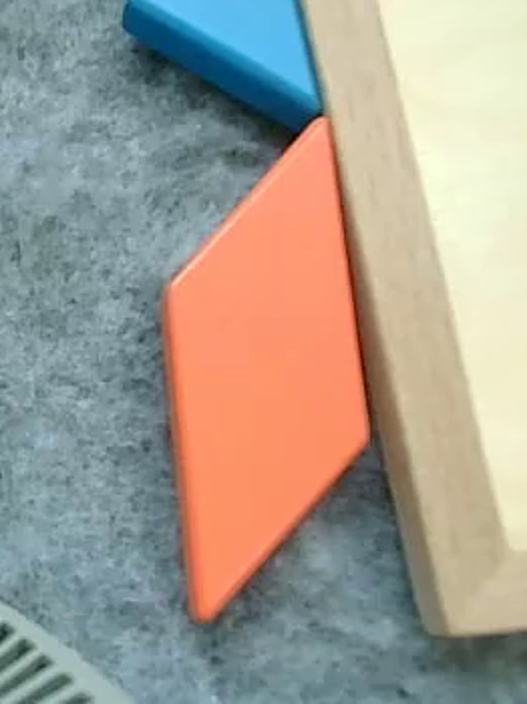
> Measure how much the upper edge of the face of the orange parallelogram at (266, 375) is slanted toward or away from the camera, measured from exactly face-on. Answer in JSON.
{"direction": "away", "degrees": 14}
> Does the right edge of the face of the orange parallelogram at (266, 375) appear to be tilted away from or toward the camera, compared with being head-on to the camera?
Away
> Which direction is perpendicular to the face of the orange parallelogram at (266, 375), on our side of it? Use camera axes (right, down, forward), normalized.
x=0.22, y=-0.26, z=-0.94
